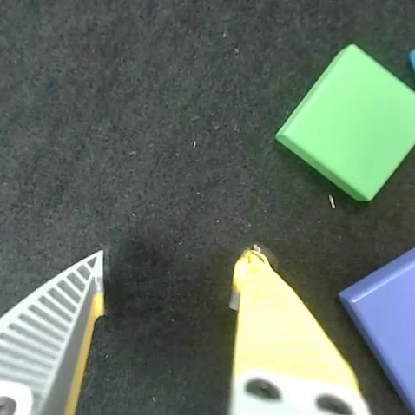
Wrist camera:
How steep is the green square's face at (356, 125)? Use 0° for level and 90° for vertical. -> 1 degree
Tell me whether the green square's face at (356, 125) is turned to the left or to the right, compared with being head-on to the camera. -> to the right
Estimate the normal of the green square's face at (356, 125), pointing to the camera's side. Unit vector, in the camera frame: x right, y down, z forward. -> (0.16, 0.03, -0.99)
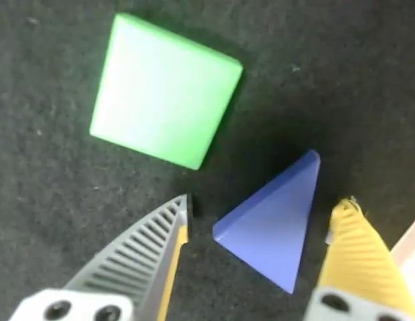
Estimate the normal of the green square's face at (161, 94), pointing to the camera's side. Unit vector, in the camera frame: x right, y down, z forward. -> (0.00, 0.47, -0.88)
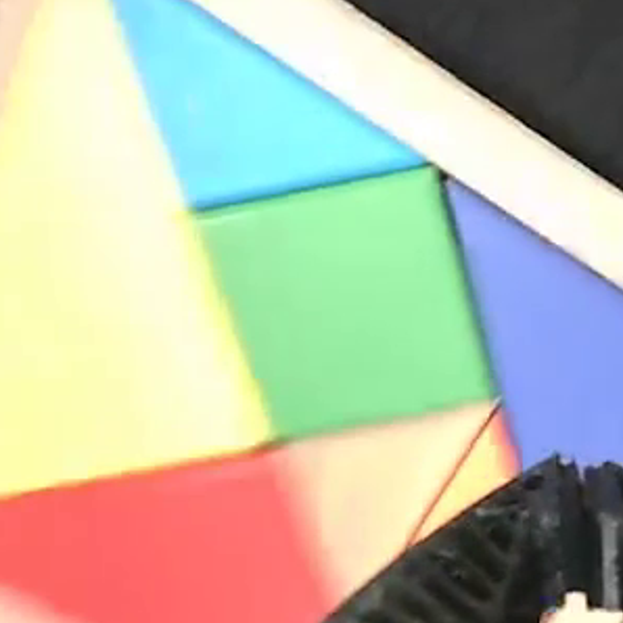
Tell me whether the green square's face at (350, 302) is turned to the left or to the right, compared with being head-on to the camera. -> to the left
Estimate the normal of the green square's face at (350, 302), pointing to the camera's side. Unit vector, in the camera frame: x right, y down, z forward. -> (-0.32, 0.25, -0.91)
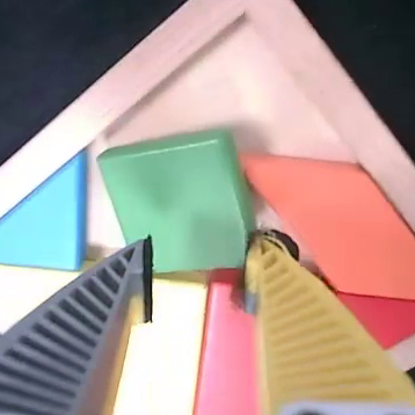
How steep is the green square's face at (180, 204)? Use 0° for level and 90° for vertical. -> 2 degrees
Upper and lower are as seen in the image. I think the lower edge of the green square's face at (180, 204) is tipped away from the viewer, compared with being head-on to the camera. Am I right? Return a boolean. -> true
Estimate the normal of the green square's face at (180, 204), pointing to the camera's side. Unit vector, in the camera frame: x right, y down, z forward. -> (-0.03, 0.43, -0.90)
